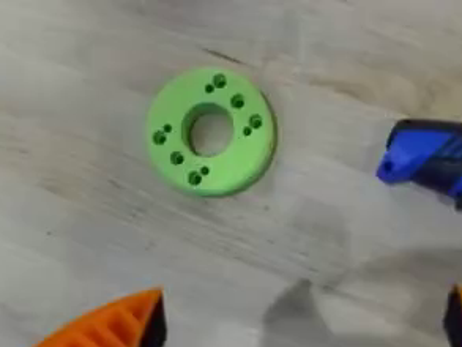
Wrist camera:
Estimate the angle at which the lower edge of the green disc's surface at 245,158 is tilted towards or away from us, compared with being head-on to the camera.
11° towards
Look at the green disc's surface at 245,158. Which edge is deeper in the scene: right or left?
left
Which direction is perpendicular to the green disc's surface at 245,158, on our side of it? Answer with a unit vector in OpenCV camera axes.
[-0.21, -0.16, -0.96]
